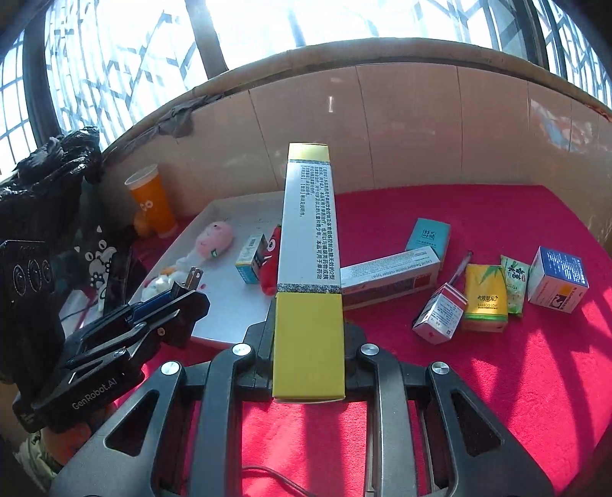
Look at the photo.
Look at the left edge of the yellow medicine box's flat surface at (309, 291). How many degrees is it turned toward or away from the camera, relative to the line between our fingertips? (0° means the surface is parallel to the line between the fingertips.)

1 deg away from the camera

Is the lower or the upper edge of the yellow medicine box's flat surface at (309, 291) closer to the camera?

the lower edge

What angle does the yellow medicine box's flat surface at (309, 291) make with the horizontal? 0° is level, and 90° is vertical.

22 deg

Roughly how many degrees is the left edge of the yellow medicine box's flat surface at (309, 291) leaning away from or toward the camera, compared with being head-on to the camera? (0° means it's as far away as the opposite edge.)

1 deg toward the camera

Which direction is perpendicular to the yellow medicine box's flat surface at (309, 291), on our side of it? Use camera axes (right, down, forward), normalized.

(0.00, -0.53, -0.85)

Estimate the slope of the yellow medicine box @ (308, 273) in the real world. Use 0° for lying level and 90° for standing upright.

17 deg

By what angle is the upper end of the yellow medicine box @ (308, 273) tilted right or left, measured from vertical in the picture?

0 deg

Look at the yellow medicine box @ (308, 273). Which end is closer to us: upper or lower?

the lower end

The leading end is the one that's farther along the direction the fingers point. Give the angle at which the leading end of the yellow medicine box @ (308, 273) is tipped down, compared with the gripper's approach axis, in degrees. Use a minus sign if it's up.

-44

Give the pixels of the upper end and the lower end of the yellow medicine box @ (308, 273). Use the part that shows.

(307, 142) and (307, 402)

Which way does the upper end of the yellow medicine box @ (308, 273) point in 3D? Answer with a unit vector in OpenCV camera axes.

(0.00, -0.85, 0.53)

